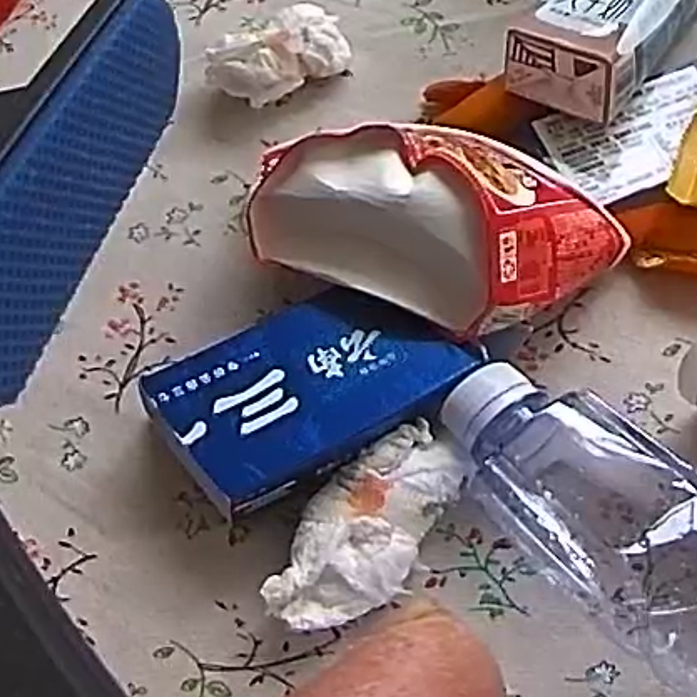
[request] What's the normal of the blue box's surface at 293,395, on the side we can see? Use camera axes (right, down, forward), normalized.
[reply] (-0.09, -0.47, -0.88)
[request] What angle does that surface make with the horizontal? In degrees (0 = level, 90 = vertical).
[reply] 2°
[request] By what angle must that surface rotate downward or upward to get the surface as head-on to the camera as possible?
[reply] turn it 26° down
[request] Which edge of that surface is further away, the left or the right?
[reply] left
